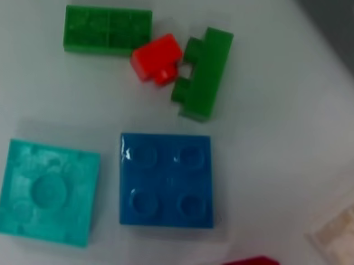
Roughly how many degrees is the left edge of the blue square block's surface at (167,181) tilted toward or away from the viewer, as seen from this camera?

7 degrees toward the viewer

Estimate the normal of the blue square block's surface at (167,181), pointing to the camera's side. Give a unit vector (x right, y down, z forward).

[0.15, -0.11, -0.98]

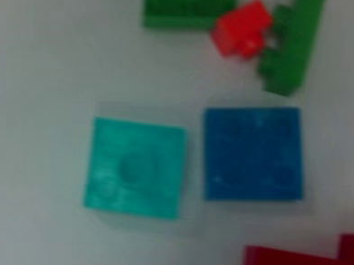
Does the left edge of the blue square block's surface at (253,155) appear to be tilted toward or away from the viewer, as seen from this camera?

toward the viewer

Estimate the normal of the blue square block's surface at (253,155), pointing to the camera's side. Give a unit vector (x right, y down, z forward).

[0.13, -0.19, -0.97]

